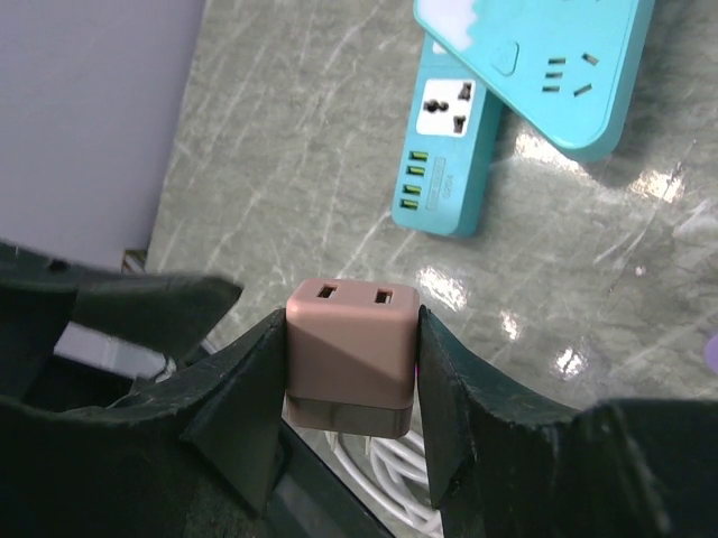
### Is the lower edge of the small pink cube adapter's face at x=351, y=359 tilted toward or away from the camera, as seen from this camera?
Away from the camera

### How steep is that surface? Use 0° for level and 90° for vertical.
35°

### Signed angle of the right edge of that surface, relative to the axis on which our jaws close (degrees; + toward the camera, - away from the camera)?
5

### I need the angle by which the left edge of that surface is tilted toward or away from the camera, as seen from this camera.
Away from the camera by 9°

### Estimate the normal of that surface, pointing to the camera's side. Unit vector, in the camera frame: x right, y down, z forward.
(-0.12, 0.26, -0.96)

